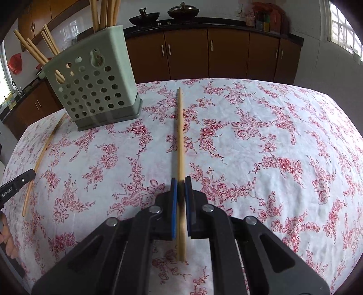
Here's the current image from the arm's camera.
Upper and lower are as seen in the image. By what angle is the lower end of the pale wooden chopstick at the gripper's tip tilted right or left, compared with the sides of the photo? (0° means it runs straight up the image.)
1 degree right
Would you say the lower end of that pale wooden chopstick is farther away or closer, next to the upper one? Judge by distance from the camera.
closer
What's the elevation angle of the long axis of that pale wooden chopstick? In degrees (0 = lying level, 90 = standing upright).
1 degree
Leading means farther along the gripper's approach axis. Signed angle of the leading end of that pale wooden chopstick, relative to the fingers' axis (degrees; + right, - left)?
-1
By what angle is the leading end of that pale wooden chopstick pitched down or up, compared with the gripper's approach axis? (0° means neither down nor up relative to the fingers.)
36 degrees up
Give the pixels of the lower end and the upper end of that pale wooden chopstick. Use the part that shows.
(x=182, y=261) and (x=180, y=87)
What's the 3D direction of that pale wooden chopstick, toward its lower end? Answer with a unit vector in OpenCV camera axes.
x=0.01, y=0.78, z=-0.63
